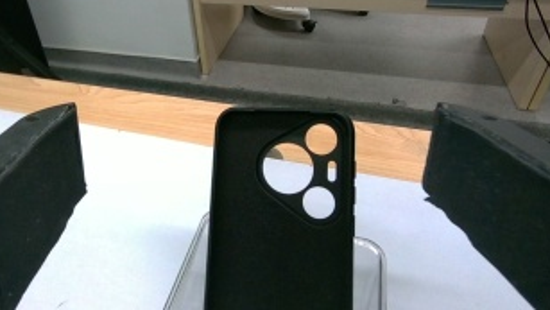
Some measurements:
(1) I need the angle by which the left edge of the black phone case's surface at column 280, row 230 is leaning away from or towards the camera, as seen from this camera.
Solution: Away from the camera by 6°
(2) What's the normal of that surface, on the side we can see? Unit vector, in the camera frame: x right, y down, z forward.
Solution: x=-0.12, y=-0.05, z=-0.99
